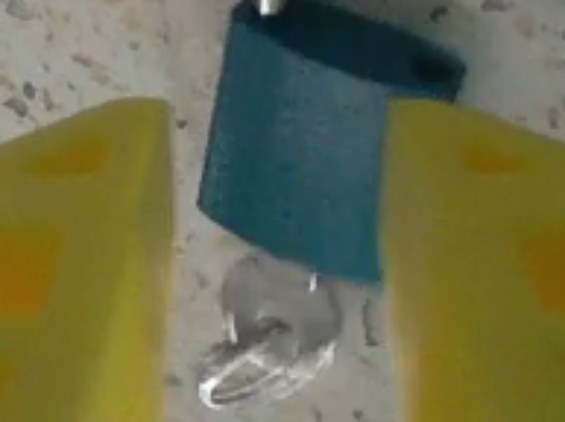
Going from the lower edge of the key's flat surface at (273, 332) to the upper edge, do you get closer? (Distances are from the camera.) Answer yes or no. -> Yes.
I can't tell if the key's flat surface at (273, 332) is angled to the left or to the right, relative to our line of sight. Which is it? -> Left.
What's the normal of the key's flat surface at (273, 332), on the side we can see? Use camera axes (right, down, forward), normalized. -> [-0.41, 0.54, -0.74]
